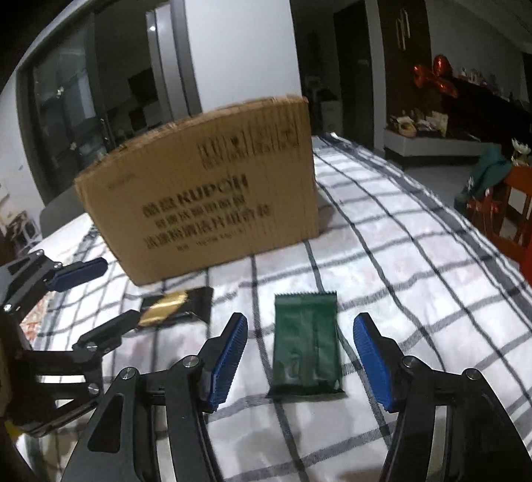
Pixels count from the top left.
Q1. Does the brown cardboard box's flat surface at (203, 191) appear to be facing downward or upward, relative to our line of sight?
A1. Downward

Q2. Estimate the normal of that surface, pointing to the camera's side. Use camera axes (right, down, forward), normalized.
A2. x=0.15, y=0.60, z=-0.78

